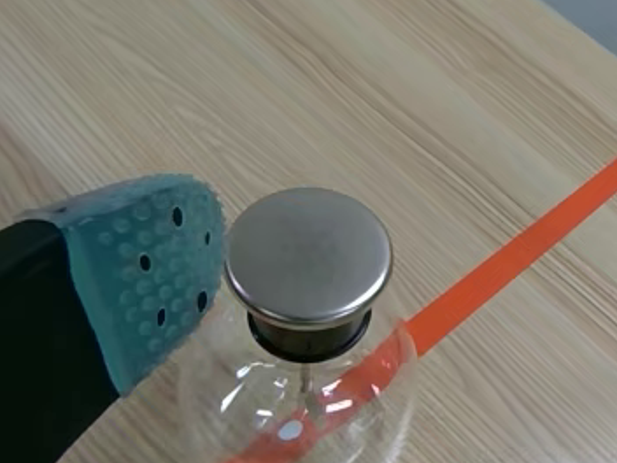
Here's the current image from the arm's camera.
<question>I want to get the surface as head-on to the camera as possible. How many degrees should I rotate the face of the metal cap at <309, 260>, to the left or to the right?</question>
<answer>turn it 3 deg left</answer>
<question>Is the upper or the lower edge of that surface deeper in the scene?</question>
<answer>upper</answer>
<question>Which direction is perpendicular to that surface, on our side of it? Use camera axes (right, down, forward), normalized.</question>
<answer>[0.04, -0.56, -0.83]</answer>
